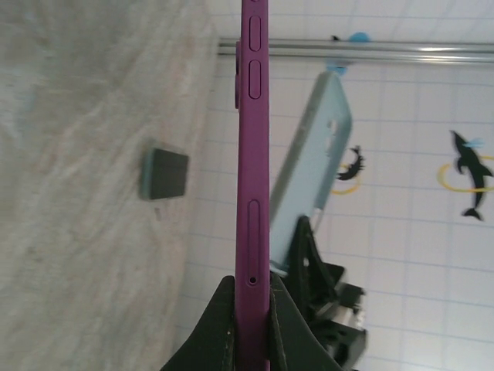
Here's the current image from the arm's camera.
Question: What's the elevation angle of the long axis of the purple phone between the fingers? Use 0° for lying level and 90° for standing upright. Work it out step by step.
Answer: Ends: upper column 254, row 0; lower column 251, row 370
Axis, lower to upper (right, down, forward): (0.01, -0.98, 0.18)
Up: (0.98, 0.10, -0.17)
Result: 7°

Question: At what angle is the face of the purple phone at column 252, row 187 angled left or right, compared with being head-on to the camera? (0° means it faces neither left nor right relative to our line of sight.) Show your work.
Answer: Normal (right, down, forward): (0.11, -0.18, -0.98)
Result: 8° right

